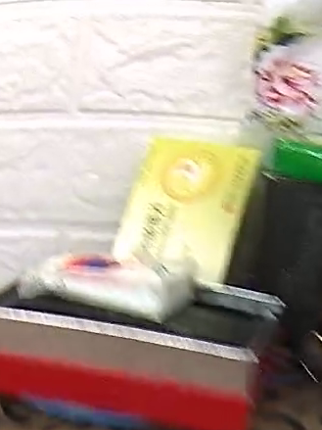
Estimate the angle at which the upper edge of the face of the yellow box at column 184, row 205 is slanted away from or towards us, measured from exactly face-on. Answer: 23° away.
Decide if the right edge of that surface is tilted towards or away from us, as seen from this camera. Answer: Towards.
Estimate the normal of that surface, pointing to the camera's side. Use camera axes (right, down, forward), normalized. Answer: (-0.21, -0.37, -0.90)
